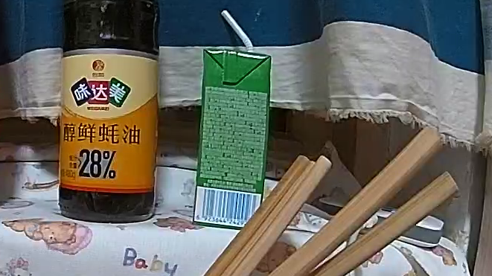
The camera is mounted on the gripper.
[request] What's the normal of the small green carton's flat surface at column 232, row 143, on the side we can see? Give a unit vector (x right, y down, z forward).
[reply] x=0.08, y=-0.01, z=-1.00
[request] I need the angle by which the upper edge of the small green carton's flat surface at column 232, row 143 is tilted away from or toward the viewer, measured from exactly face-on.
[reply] 0°
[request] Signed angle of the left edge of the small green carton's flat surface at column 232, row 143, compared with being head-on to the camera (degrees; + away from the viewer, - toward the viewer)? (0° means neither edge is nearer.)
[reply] -3
